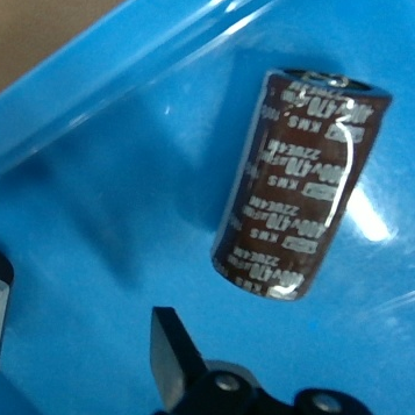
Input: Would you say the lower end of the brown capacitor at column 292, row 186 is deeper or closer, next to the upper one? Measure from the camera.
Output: deeper
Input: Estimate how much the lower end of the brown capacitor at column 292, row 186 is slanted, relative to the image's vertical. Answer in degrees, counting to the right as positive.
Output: -21
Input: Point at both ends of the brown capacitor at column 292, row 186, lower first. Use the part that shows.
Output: column 250, row 292 and column 335, row 74
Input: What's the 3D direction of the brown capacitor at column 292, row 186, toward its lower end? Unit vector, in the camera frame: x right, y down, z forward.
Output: (-0.26, 0.86, 0.43)
